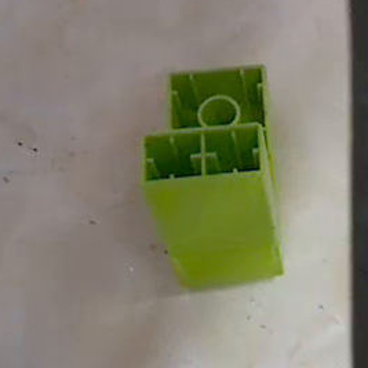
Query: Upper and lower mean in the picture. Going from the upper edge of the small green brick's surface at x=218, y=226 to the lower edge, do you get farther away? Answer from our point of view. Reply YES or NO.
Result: YES
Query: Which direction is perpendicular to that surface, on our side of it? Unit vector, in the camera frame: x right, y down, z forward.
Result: (0.02, 0.85, -0.52)
